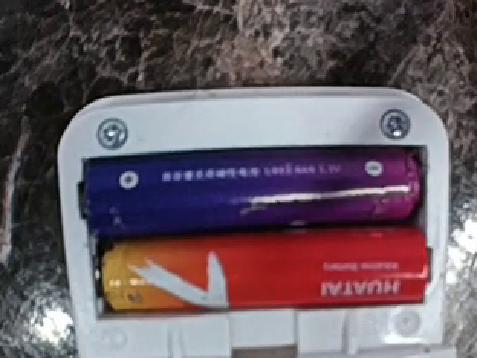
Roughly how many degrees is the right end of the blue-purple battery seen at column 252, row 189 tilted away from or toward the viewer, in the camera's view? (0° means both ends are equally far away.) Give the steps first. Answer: Ends: right column 421, row 185; left column 82, row 200
Axis, left to right (right, down, forward): (1.00, -0.04, 0.04)
Result: 4 degrees away
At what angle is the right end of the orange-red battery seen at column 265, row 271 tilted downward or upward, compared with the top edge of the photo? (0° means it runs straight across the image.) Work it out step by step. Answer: Ends: right column 429, row 264; left column 101, row 279
Result: 3 degrees up
